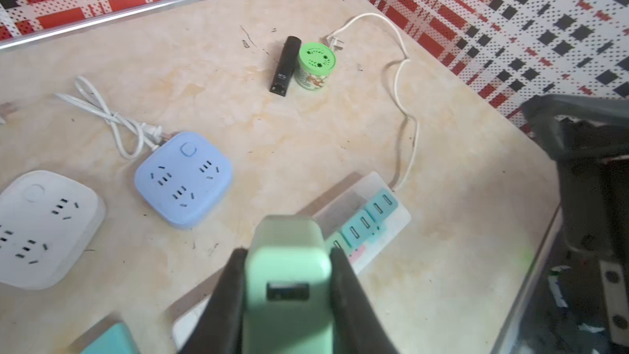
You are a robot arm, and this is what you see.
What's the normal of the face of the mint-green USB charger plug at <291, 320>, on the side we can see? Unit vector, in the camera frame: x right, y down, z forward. x=0.11, y=0.14, z=-0.98
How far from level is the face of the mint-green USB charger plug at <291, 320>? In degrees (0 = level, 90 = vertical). 33°
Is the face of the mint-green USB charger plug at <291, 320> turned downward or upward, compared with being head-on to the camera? down
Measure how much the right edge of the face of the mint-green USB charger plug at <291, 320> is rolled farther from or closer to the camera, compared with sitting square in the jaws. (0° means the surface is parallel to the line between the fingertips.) 0°
